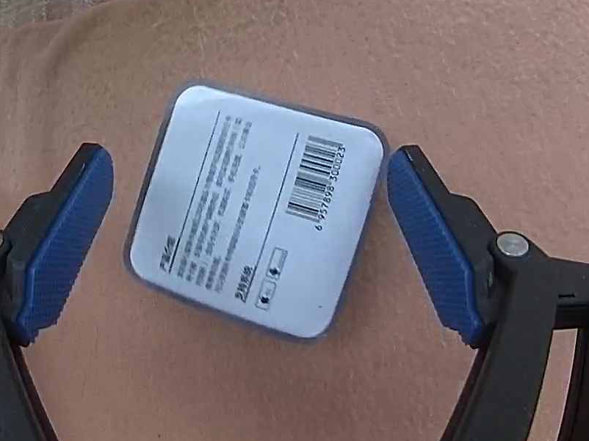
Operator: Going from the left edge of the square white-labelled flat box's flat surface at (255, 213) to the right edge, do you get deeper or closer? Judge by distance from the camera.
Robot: closer
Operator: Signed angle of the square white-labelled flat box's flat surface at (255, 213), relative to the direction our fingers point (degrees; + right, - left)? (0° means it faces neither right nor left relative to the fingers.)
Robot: -17
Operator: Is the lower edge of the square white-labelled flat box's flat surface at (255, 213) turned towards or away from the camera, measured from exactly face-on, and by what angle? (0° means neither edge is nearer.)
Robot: 5 degrees away
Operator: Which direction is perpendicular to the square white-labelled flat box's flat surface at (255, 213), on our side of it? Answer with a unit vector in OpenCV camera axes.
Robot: (-0.15, 0.11, -0.98)
